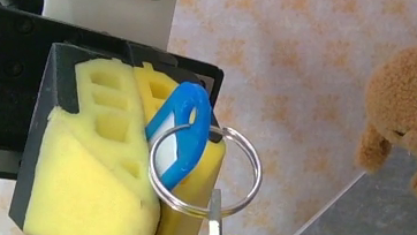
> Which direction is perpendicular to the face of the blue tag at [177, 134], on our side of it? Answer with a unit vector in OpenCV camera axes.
(-0.85, -0.17, -0.50)
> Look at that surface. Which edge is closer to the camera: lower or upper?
Lower
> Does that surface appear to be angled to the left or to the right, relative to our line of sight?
Left
